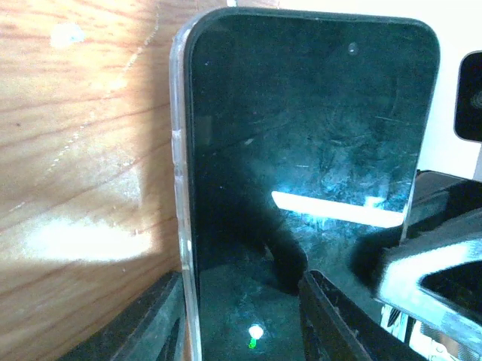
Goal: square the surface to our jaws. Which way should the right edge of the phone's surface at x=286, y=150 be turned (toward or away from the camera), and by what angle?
Turn it 20° toward the camera
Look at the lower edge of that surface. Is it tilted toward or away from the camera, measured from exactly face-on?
Away from the camera
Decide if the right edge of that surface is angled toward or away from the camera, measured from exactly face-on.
Away from the camera
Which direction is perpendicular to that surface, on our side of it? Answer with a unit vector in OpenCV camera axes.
(0.33, 0.30, -0.89)
